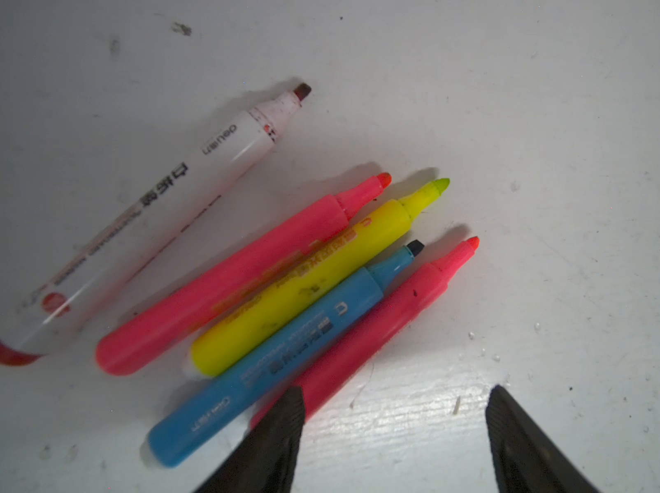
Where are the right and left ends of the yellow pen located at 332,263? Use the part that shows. 448,177 and 185,372
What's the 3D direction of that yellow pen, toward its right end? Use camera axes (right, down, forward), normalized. [0.82, -0.57, 0.02]
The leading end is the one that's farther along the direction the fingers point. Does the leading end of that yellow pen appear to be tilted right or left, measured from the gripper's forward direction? right
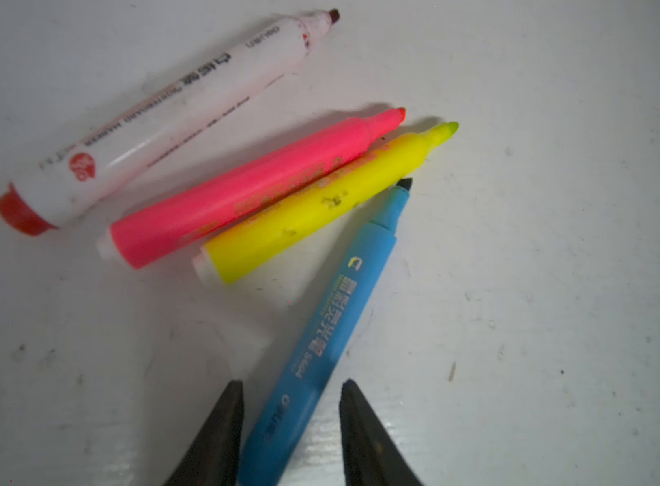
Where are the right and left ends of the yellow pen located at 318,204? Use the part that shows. 457,122 and 198,275
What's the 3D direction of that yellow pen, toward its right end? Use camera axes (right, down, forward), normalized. [0.79, -0.48, 0.37]
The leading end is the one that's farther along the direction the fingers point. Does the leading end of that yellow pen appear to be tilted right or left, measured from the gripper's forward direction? right
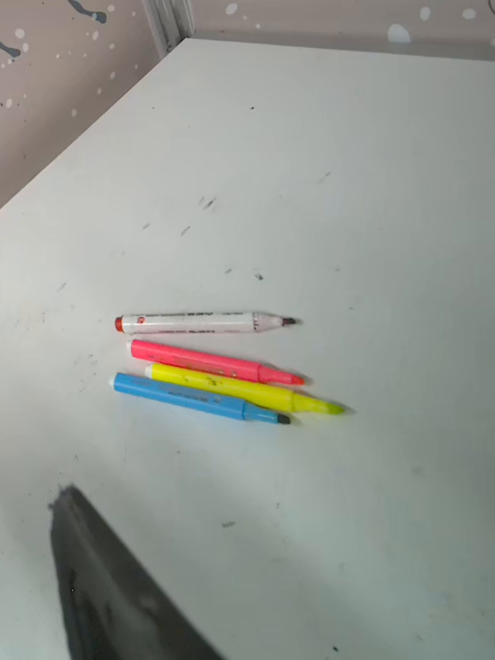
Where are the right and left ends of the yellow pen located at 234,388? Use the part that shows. 344,412 and 145,368
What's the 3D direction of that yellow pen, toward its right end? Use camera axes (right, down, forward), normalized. [0.98, 0.11, -0.16]
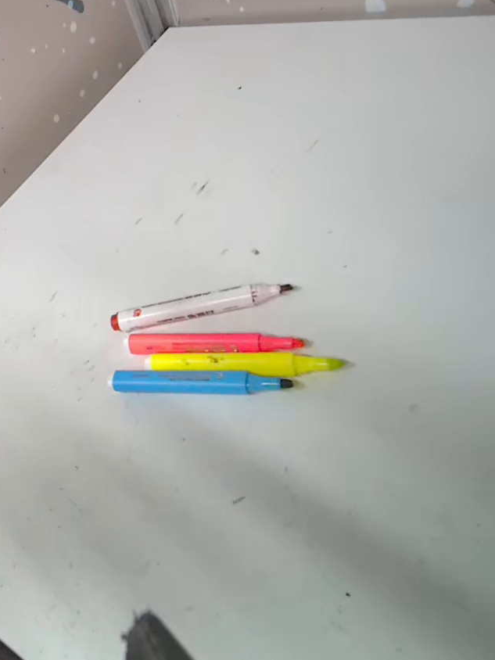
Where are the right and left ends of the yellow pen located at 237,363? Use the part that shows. 344,365 and 145,361
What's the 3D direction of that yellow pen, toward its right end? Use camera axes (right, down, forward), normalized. [0.99, -0.01, -0.16]
